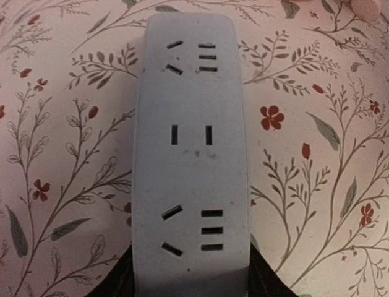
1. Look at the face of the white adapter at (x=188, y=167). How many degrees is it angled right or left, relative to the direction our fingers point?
right by 4°
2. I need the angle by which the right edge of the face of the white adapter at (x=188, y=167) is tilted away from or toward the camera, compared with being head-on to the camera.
away from the camera by 2°
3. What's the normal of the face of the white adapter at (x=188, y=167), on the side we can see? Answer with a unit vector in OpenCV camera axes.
[0.06, -0.20, -0.98]
